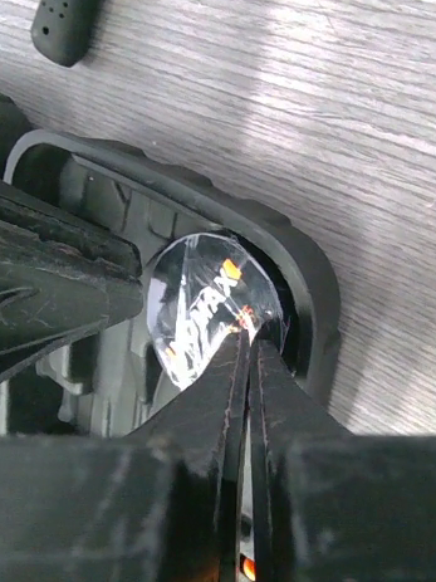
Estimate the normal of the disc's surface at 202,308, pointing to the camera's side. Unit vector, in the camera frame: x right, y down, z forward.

(-0.62, 0.14, -0.77)

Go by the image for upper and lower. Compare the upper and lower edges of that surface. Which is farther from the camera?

the lower edge

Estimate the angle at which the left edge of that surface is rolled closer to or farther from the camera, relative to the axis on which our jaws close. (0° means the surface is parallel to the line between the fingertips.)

farther from the camera by 34 deg

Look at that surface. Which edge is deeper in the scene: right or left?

the left edge

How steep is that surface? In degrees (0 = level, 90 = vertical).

5 deg

